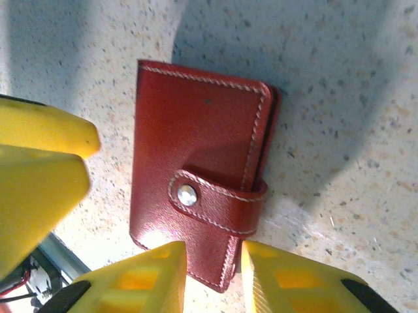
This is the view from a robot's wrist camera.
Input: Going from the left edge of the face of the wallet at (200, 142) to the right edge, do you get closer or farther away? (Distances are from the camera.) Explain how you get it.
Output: Normal (right, down, forward): [-0.52, 0.24, -0.82]
Result: Closer
